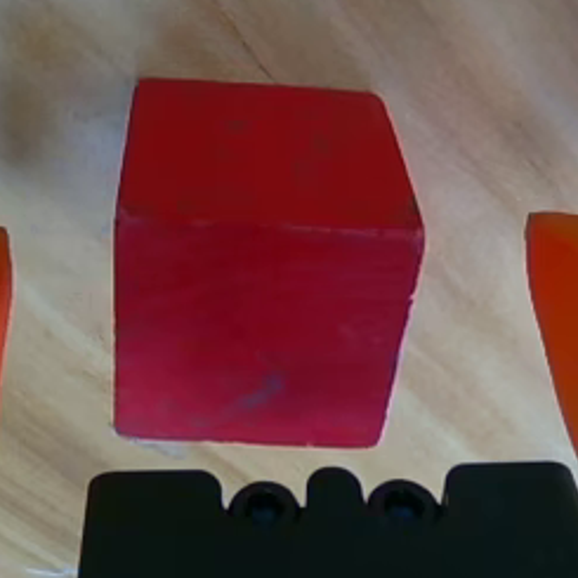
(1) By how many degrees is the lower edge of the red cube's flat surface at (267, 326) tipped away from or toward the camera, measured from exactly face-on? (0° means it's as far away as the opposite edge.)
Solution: 40 deg away.
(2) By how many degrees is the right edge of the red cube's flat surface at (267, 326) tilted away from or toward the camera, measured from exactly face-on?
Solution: 4 deg away.
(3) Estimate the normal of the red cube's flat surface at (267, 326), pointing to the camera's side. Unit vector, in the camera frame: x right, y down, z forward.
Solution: x=0.07, y=0.61, z=-0.79
